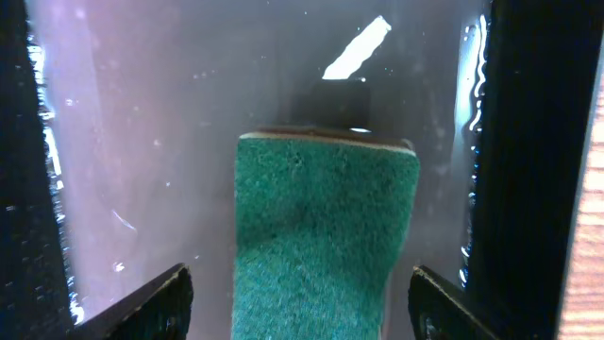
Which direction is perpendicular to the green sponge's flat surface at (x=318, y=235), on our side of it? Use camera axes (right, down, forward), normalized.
x=-0.09, y=0.18, z=-0.98
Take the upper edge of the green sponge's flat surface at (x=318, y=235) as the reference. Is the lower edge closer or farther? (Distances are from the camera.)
farther
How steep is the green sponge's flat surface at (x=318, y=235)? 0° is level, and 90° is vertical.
2 degrees
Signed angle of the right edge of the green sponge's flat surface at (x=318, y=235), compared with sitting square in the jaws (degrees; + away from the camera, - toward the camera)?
-5
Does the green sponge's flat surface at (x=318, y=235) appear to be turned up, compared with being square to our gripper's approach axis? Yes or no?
yes
